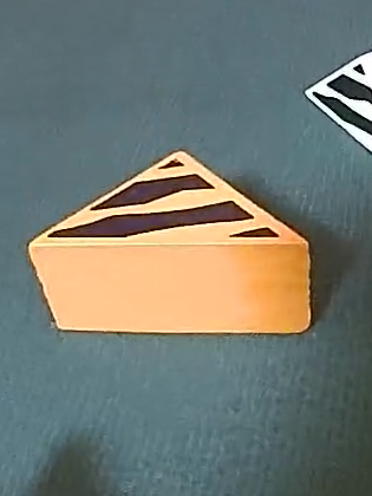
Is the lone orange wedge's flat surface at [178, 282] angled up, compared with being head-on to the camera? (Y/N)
N
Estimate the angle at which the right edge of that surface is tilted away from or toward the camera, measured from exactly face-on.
9° toward the camera
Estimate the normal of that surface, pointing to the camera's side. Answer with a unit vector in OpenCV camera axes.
x=-0.10, y=0.71, z=-0.70
